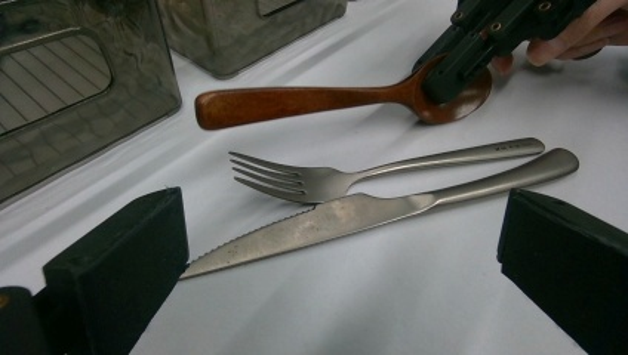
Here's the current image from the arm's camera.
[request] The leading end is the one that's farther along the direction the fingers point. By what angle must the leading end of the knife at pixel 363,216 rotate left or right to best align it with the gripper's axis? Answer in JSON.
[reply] {"turn": "left", "degrees": 74}
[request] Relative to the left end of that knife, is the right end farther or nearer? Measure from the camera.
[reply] farther
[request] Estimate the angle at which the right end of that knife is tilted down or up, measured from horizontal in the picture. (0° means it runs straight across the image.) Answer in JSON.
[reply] {"direction": "up", "degrees": 14}
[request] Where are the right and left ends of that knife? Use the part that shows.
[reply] 578,161 and 177,263
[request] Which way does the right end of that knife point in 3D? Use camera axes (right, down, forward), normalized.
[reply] (0.95, -0.21, 0.23)
